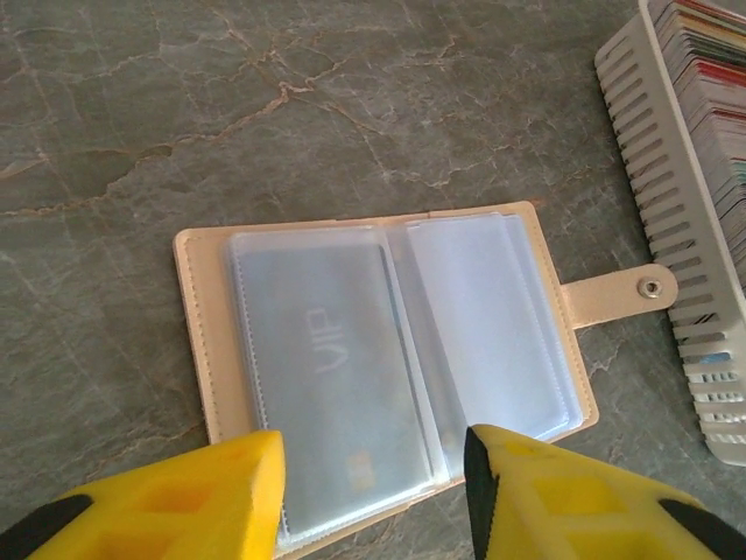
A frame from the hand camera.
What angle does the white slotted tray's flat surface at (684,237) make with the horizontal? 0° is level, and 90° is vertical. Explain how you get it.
Normal (right, down, forward): (-0.96, 0.06, -0.28)
Up: (0.43, -0.28, -0.86)
Result: 79 degrees
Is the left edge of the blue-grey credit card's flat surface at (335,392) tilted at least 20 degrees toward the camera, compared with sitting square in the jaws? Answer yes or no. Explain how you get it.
Normal (right, down, forward): (0.46, -0.22, -0.86)
Line between the fingertips: (1.00, -0.02, -0.01)
Result: yes
